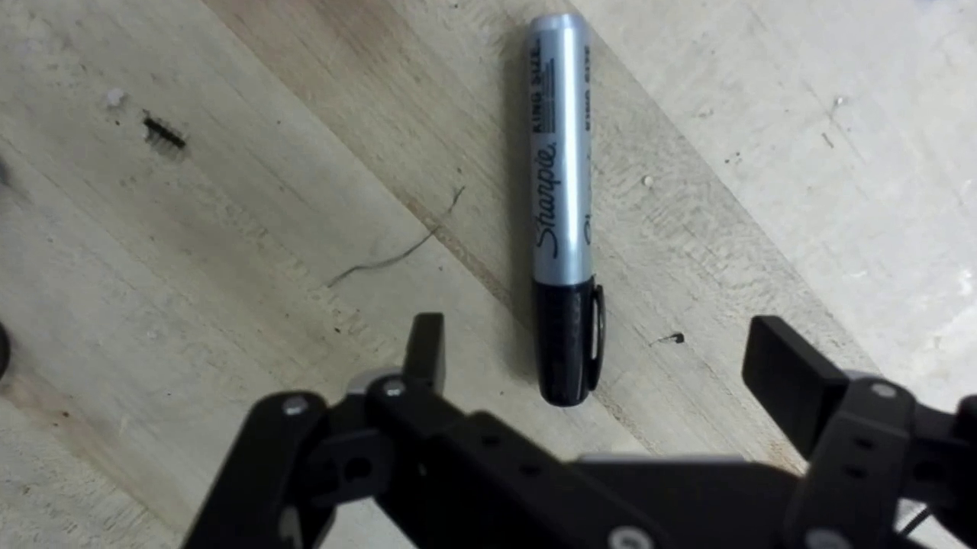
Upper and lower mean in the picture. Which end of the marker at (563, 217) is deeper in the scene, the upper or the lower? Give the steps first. Ends: upper (553, 14); lower (572, 405)
Axis, lower to upper (right, down, forward): (-0.08, -0.96, -0.27)
Result: the lower end
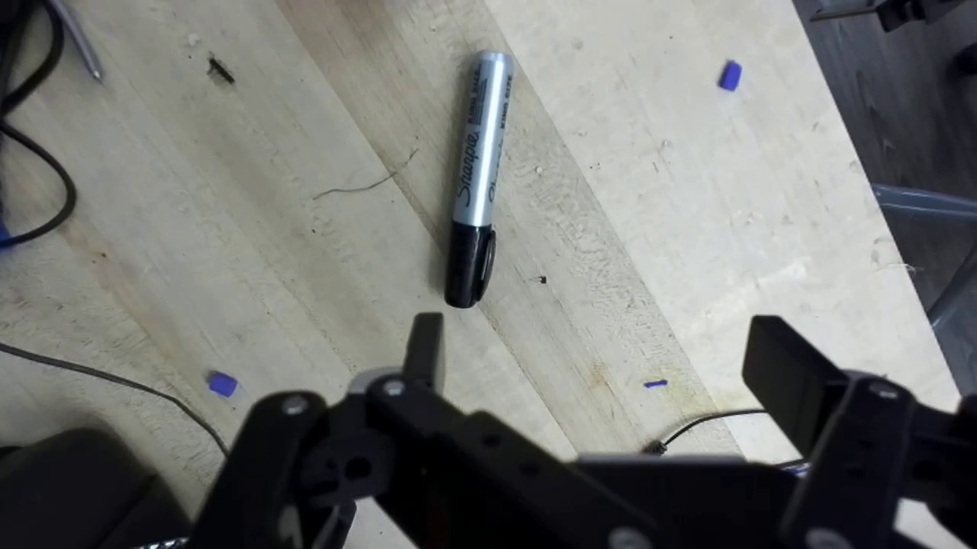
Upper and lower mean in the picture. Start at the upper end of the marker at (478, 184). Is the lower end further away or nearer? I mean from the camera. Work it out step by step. Ends: lower (466, 308); upper (492, 51)
Axis, upper to lower (right, down, forward): (-0.11, 0.95, 0.29)
Result: further away
